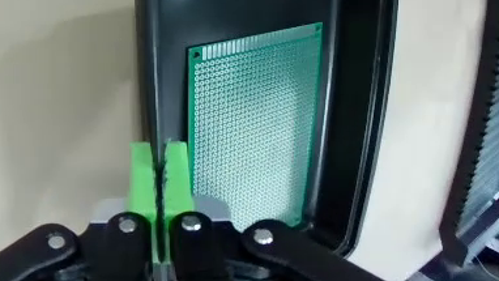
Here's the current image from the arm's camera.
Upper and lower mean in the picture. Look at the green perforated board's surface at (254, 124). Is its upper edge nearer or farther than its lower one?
nearer
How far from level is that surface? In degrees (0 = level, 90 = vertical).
2°
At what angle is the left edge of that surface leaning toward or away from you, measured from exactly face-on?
toward by 39°
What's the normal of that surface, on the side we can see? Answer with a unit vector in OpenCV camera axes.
(0.58, 0.39, -0.71)
